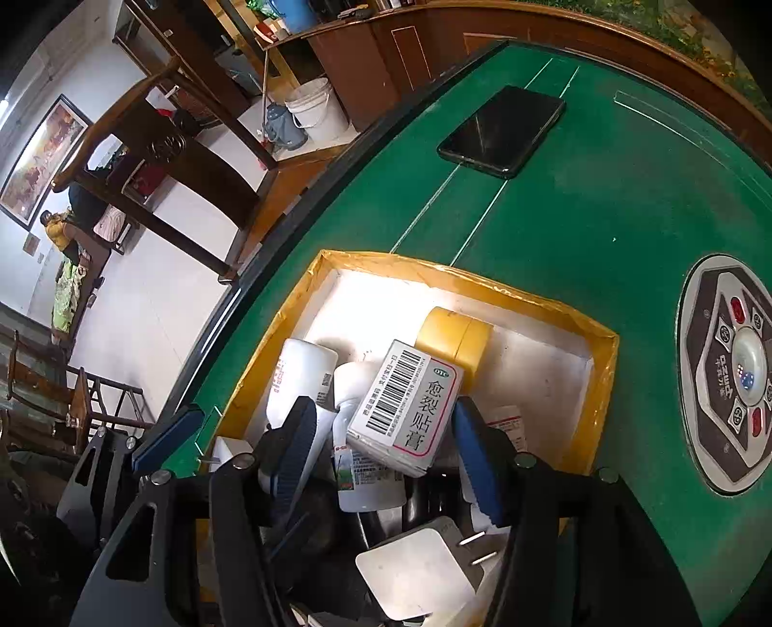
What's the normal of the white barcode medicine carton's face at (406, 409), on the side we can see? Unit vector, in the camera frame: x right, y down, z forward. x=0.05, y=-0.50, z=-0.87
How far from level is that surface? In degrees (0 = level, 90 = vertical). 21 degrees
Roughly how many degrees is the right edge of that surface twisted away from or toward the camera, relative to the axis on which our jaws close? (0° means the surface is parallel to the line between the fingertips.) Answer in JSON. {"direction": "away", "degrees": 3}
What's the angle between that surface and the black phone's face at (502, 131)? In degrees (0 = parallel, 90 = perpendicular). 22 degrees
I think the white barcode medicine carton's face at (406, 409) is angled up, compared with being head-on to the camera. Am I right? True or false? true
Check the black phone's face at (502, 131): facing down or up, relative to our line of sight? up
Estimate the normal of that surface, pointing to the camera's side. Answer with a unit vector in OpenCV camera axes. x=-0.30, y=-0.36, z=-0.88
